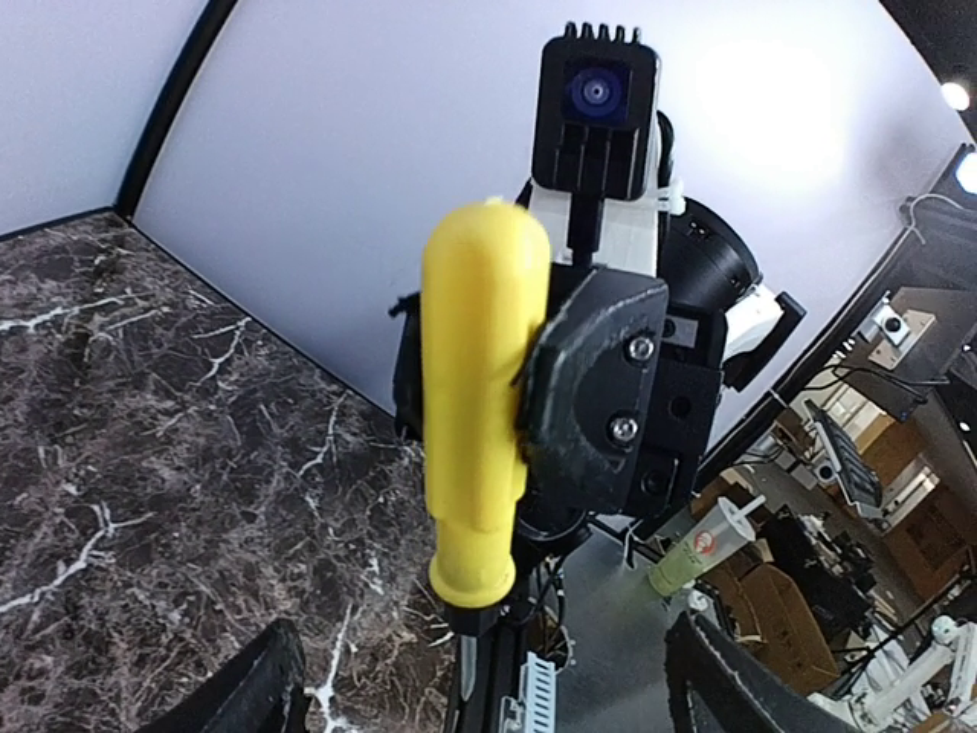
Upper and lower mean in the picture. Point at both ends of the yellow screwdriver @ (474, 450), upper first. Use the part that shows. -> (480, 199) and (469, 700)
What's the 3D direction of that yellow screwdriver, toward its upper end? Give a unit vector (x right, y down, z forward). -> x=0.03, y=-0.87, z=-0.50
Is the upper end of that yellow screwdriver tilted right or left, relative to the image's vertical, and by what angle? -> Right by 1 degree
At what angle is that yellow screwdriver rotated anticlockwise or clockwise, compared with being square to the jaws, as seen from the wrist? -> Clockwise by 2 degrees
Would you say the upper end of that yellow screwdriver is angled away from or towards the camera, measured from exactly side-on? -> Towards
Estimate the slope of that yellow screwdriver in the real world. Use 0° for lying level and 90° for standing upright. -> 55 degrees
